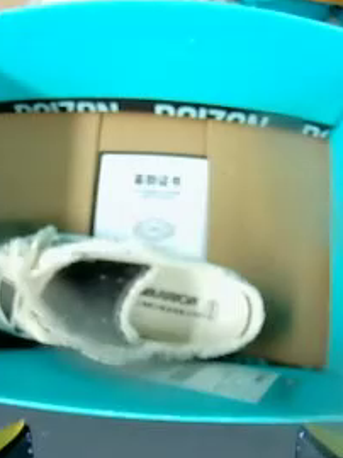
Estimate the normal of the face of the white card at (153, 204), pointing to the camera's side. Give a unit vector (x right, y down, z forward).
[0.01, -0.17, -0.98]
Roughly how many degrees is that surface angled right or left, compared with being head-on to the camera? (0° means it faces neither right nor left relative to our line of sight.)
2° left
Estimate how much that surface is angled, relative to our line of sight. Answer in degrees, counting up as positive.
14
